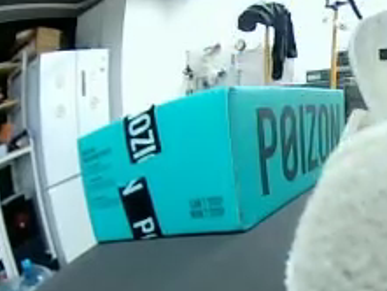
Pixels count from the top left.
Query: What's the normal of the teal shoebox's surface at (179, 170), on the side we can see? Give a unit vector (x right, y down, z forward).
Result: [-0.59, 0.14, -0.79]
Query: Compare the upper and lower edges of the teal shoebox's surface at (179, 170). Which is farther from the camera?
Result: Lower.
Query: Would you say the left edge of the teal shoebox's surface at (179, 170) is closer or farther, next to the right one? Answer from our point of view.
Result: Farther.
